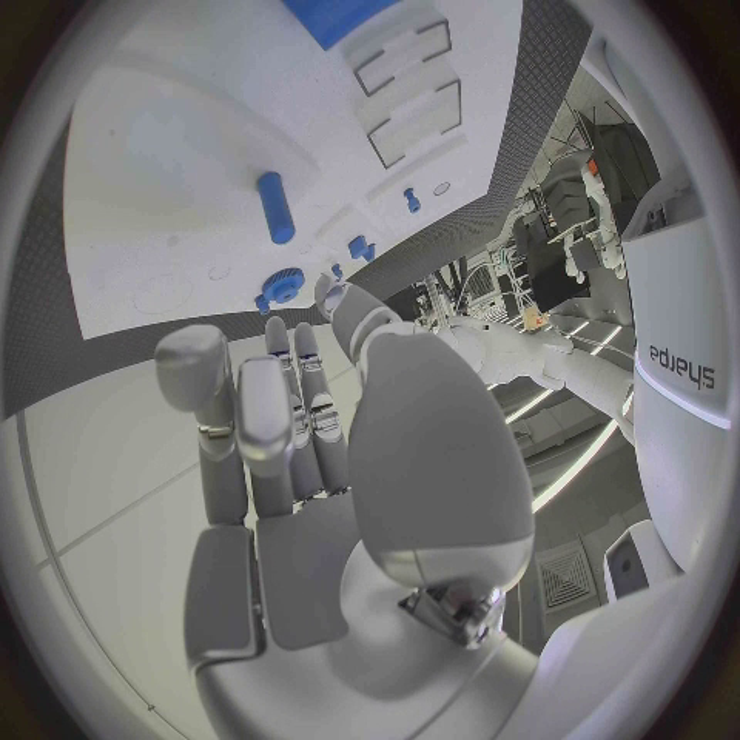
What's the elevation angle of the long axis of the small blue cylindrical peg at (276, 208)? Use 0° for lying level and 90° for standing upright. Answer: 85°
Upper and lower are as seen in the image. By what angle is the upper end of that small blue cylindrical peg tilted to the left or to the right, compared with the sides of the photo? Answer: Left by 15°
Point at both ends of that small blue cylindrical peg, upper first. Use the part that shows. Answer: (266, 173) and (285, 242)
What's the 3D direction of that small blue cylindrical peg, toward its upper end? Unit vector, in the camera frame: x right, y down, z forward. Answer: [-0.39, -0.92, -0.01]
